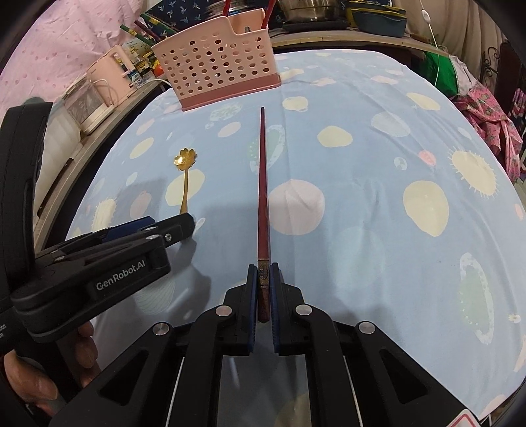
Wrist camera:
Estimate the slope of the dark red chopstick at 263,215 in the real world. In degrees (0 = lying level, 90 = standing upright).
2°
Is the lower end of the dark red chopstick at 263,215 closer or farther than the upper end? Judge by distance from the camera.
closer
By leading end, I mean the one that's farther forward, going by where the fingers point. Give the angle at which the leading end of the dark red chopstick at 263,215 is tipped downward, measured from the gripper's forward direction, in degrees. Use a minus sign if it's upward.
-42
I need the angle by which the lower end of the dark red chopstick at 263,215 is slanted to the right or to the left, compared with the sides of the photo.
1° to the right
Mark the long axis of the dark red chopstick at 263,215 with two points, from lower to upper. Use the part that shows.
264,323 and 262,107
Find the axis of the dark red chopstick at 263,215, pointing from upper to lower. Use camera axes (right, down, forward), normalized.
(0.01, 0.82, -0.57)
